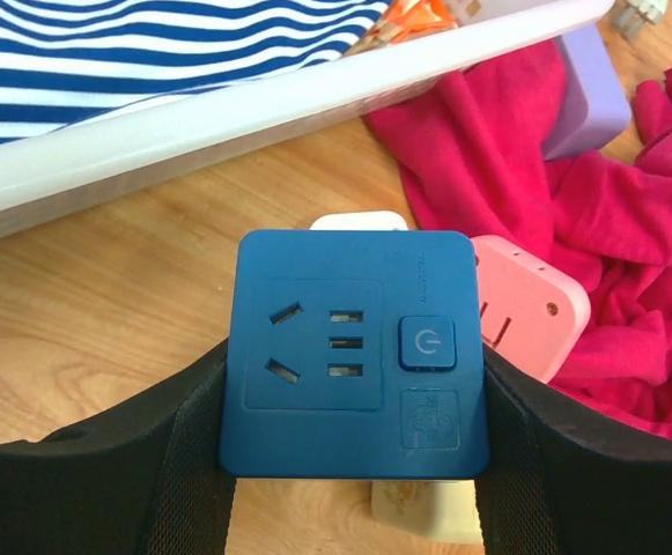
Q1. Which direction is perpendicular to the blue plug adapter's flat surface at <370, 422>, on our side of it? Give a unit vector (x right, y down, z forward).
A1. [-0.05, -0.39, -0.92]

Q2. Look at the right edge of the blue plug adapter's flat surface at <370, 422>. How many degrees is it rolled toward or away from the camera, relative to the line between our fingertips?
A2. 0 degrees

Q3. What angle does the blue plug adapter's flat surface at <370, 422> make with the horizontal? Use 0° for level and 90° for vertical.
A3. 23 degrees

